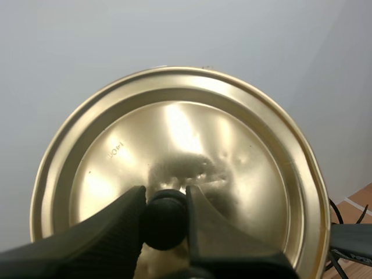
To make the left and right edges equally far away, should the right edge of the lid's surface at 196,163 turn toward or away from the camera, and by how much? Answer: Turn it away from the camera by 4°.
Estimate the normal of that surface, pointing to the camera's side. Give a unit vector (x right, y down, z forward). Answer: x=-0.12, y=-0.05, z=-0.99
